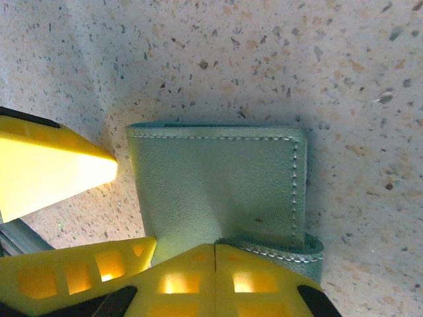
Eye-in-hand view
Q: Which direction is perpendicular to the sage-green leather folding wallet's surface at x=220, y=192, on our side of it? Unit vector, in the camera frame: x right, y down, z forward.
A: (-0.46, 0.27, -0.84)
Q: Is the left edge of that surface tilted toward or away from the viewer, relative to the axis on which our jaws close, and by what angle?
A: Away by 27°.
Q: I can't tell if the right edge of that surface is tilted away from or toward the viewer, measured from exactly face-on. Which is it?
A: Toward.
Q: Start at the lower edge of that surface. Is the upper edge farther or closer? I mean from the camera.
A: Closer.
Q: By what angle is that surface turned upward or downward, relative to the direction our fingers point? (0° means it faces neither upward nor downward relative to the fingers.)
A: Up by 8°.
